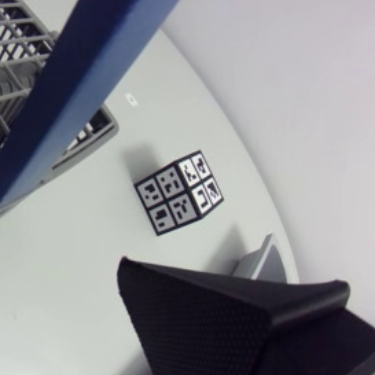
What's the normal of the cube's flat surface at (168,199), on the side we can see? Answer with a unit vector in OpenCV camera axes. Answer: (-0.44, 0.25, -0.86)
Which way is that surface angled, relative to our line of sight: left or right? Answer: Left
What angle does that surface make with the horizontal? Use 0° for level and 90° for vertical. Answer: 88 degrees
